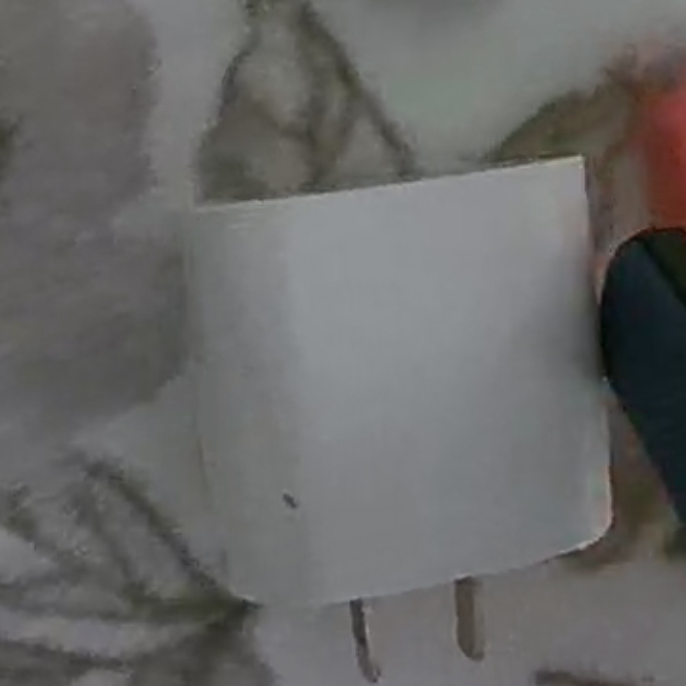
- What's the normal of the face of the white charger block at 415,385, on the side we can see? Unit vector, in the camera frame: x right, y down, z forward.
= x=0.17, y=0.17, z=-0.97
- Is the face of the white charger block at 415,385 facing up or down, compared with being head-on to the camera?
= Down.
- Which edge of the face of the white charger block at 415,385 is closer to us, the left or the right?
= Left.
